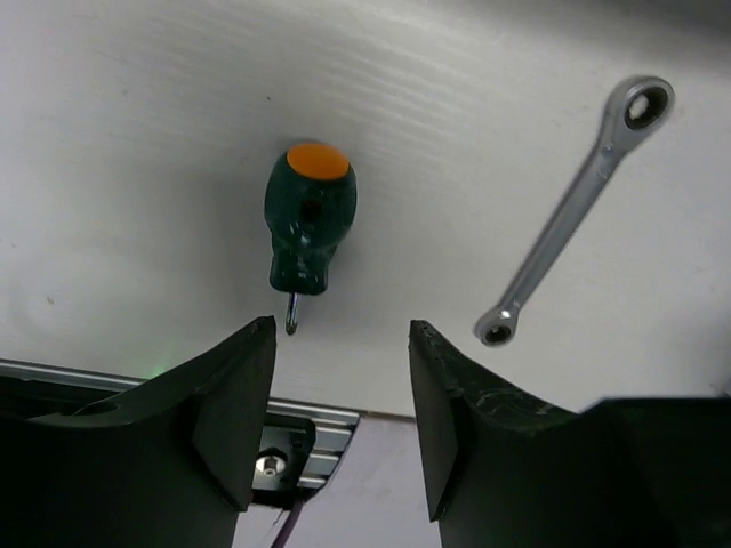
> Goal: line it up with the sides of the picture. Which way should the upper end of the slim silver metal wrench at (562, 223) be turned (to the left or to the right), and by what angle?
turn it to the left by 33 degrees
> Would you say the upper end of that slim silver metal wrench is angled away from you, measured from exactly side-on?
nope
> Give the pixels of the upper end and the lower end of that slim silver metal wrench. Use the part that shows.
(656, 77) and (485, 344)
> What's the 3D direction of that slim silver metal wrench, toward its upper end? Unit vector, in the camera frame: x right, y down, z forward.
[0.30, -0.78, -0.54]
